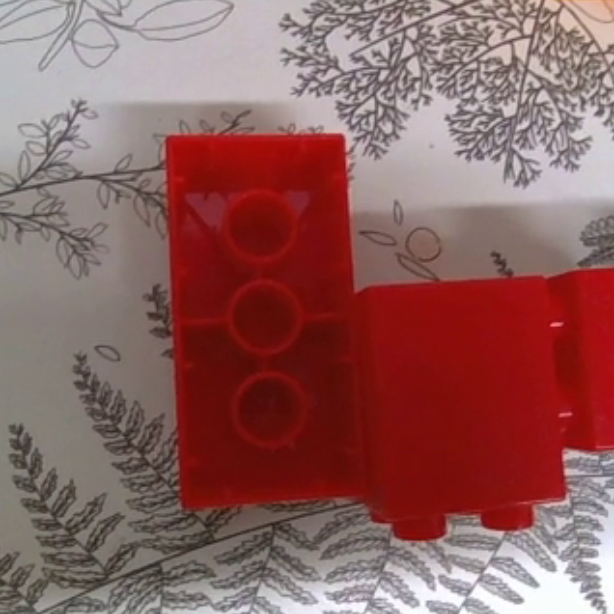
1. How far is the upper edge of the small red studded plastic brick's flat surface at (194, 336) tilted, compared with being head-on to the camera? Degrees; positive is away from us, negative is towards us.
5
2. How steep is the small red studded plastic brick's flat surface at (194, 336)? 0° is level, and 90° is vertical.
1 degree
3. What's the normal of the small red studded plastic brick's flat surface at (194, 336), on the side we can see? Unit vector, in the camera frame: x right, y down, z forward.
x=0.16, y=-0.13, z=-0.98
